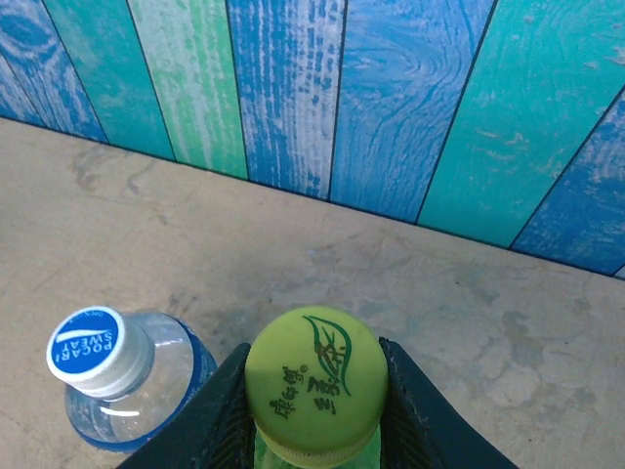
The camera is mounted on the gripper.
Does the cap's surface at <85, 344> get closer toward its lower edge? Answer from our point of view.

yes

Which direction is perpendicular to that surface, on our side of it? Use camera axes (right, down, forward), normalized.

x=0.01, y=-0.56, z=-0.83

